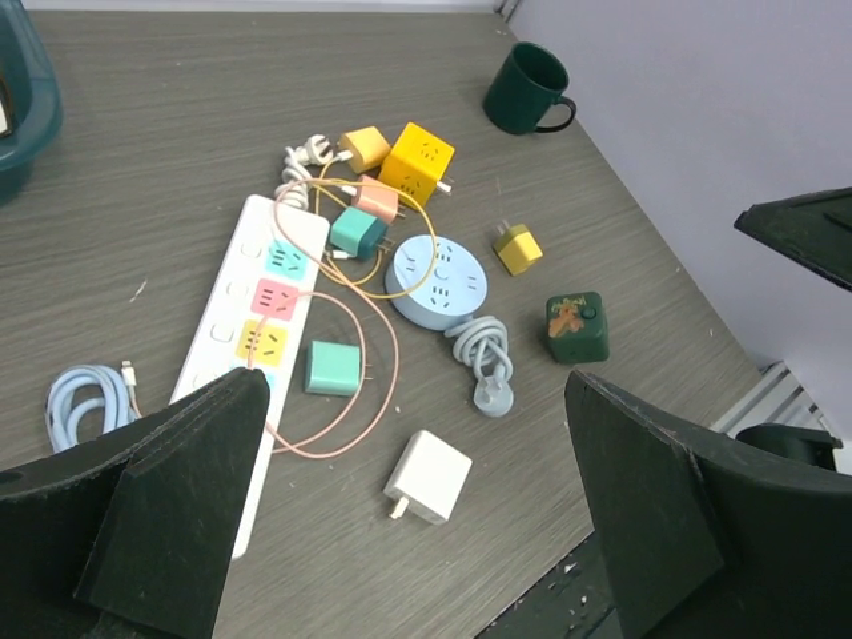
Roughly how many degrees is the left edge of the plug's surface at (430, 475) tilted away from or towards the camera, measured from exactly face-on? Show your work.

Normal (right, down, forward): (0.39, -0.44, -0.81)
Result: 24° towards

